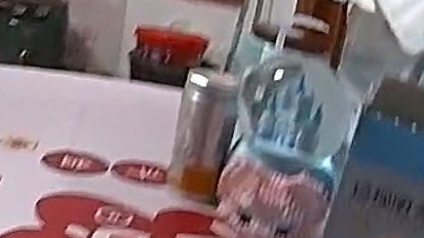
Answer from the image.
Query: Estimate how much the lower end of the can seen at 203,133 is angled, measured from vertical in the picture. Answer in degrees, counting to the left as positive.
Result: 11
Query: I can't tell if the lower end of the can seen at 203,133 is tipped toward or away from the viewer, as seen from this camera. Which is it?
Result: away from the viewer
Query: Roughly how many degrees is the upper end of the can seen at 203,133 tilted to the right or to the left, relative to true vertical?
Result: to the right by 1°
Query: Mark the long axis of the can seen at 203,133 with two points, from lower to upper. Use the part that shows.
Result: 189,197 and 215,69
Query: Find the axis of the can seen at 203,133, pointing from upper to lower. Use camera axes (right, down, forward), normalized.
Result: [-0.20, 0.94, 0.26]
